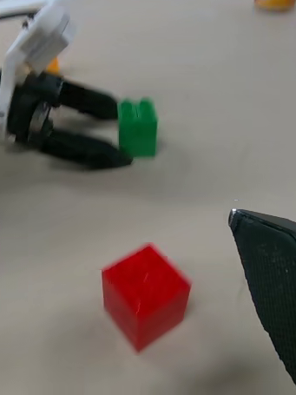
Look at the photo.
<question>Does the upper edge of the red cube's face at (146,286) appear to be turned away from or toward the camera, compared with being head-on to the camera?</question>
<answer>away from the camera</answer>
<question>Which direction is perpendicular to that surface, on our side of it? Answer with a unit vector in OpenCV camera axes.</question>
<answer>(0.03, -0.72, -0.70)</answer>
